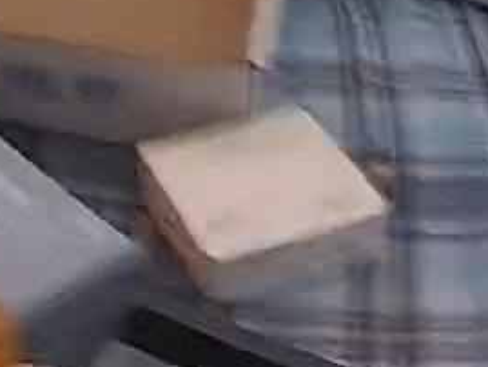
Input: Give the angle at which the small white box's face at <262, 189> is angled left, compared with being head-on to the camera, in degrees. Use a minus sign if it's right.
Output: -2
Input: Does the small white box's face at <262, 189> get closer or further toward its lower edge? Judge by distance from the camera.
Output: Closer
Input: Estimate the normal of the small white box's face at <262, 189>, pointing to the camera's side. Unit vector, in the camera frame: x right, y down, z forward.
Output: (0.02, -0.68, -0.74)
